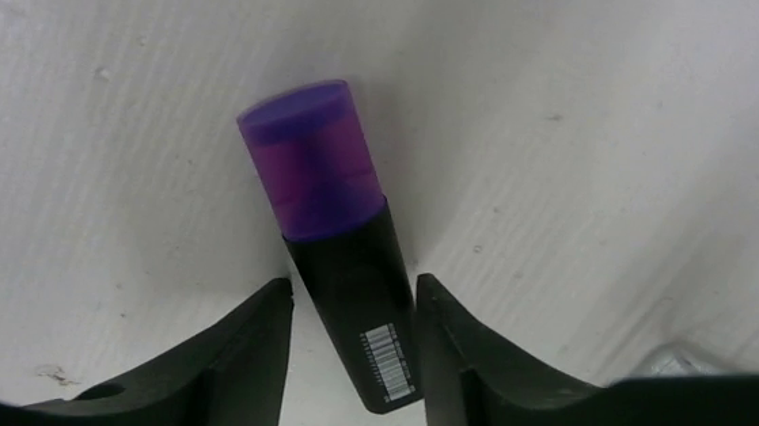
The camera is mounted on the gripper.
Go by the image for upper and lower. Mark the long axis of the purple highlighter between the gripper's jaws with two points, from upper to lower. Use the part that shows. (292, 90) and (398, 408)
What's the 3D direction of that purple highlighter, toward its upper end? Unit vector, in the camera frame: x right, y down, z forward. (-0.24, -0.84, -0.48)
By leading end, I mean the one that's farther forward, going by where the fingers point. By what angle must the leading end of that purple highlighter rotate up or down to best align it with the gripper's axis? Turn it down by 70°
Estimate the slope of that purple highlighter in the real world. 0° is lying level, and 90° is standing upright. 2°
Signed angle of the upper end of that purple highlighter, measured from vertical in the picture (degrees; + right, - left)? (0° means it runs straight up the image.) -18
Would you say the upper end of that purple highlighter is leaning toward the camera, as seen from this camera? Yep
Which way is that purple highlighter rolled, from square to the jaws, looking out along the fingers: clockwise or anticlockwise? Anticlockwise
